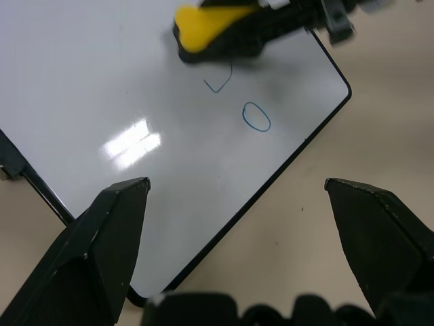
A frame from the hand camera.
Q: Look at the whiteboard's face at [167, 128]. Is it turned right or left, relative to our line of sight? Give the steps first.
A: Normal (right, down, forward): x=0.47, y=-0.24, z=-0.85
Result: Right.
